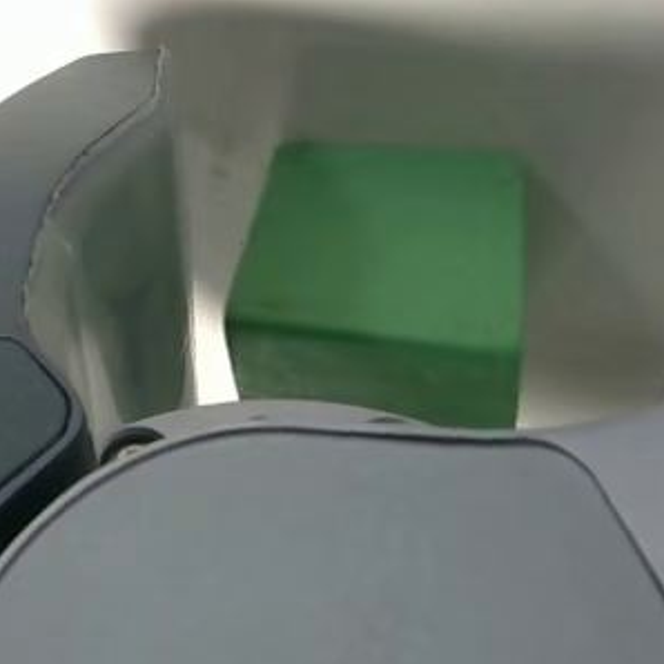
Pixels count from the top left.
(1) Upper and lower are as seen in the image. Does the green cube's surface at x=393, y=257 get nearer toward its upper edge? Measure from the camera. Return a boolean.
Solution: false
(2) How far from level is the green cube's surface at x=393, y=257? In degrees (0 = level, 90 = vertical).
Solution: 89 deg
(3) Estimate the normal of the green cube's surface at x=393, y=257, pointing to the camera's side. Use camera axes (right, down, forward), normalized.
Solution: [0.01, -0.64, -0.77]
